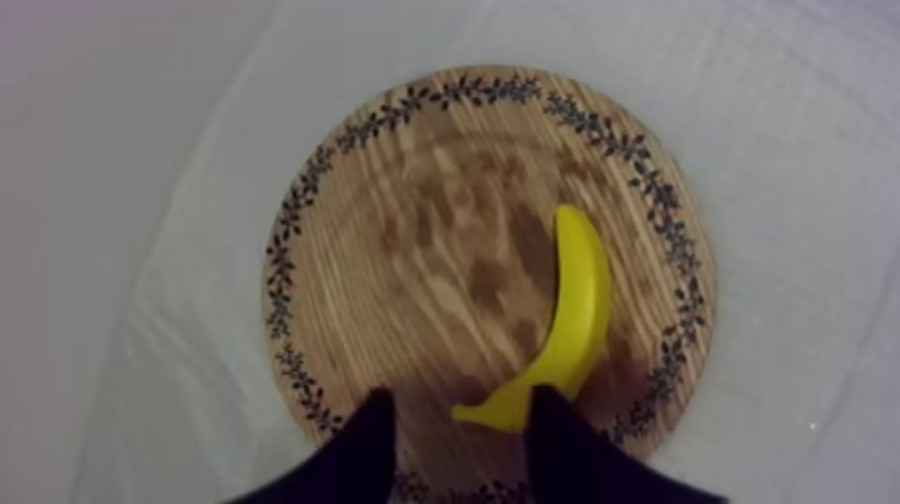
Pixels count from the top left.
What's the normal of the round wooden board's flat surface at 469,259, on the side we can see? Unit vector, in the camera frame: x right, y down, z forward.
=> (-0.31, -0.13, -0.94)
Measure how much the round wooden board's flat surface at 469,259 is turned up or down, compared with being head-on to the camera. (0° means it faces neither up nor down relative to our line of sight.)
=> Up by 7 degrees
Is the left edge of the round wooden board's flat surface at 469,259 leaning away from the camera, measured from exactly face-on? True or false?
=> True
